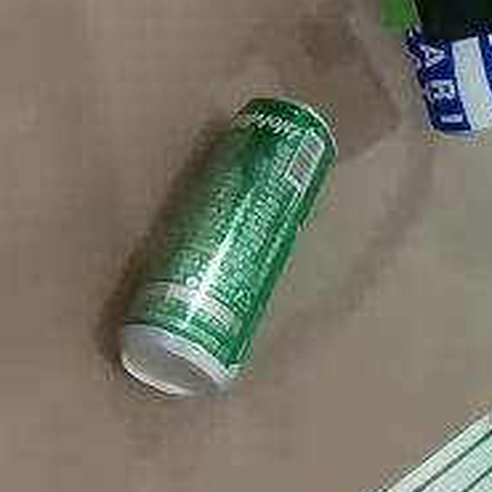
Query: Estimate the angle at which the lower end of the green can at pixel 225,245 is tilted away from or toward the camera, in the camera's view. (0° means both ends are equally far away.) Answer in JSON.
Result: {"direction": "toward", "degrees": 27}
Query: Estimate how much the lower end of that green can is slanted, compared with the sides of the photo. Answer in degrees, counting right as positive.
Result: -26
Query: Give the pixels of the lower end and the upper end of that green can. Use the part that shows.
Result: 157,391 and 299,102
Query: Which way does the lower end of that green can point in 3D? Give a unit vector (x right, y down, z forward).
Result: (-0.39, 0.80, -0.45)
